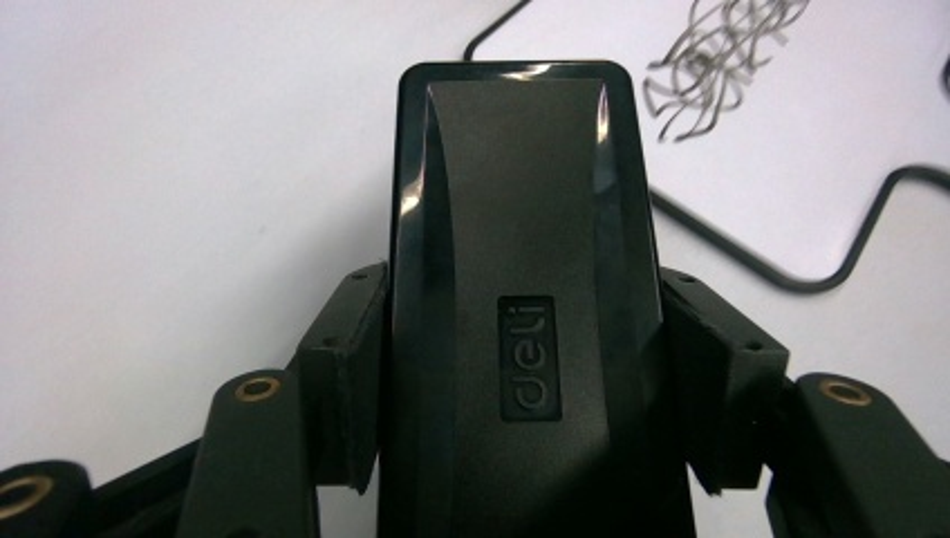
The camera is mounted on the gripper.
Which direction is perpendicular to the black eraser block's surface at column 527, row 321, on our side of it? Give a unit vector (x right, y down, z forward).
x=-0.02, y=-0.30, z=-0.95
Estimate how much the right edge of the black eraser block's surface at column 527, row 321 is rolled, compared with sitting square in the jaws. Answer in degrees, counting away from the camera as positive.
-1
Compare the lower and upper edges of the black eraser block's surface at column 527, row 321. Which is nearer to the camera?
Lower.
